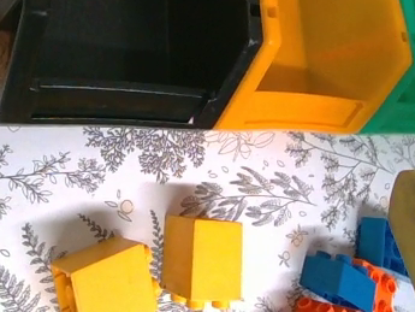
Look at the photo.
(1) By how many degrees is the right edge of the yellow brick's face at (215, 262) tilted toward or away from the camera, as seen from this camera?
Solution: away by 34°
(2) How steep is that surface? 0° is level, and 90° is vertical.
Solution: 2°
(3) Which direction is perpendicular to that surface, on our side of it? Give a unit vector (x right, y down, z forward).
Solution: [0.54, -0.04, -0.84]
